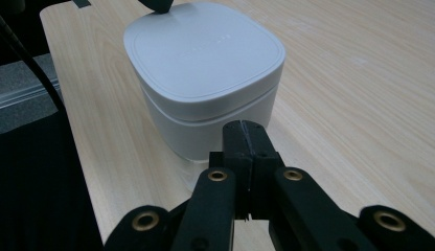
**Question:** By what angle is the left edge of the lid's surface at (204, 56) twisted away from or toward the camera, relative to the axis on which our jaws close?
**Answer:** Away by 1°

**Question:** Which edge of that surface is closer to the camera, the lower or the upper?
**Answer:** Lower

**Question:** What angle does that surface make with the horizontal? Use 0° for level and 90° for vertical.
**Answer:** 1°

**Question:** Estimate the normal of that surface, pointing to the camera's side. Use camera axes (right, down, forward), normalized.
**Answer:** [-0.02, -0.58, -0.82]

